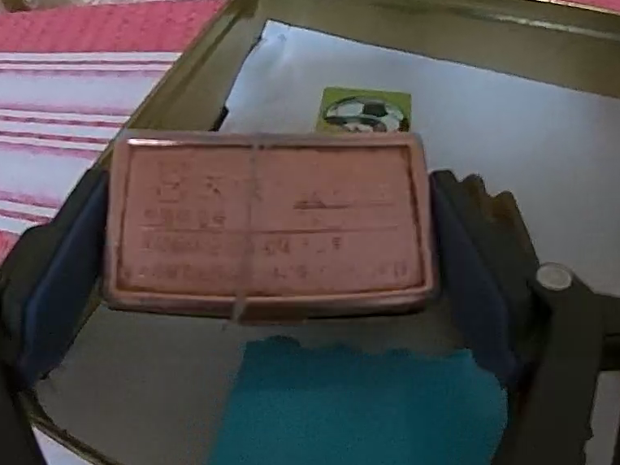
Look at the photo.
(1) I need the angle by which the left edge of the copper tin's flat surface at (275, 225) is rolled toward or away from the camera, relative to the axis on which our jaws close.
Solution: away by 1°
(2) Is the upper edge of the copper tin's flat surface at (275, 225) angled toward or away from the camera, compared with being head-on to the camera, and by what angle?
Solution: away by 18°
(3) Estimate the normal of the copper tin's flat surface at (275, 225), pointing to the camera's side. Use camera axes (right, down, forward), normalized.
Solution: (0.08, -0.29, -0.95)
